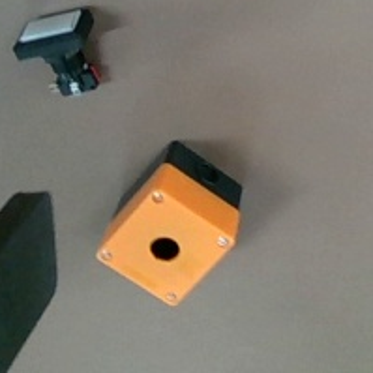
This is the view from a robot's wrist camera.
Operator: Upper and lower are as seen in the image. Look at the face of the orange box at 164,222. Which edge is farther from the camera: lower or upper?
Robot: The lower edge
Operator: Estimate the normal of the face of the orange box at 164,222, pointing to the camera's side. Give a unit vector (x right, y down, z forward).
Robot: [-0.18, 0.57, -0.80]
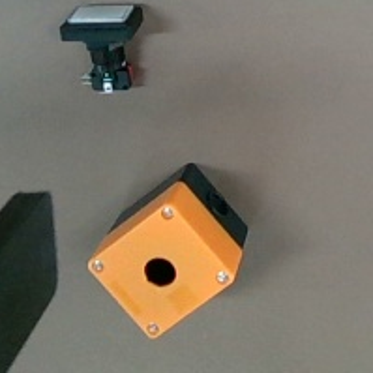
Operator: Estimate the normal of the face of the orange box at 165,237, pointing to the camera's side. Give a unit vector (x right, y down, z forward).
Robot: [-0.25, 0.44, -0.87]
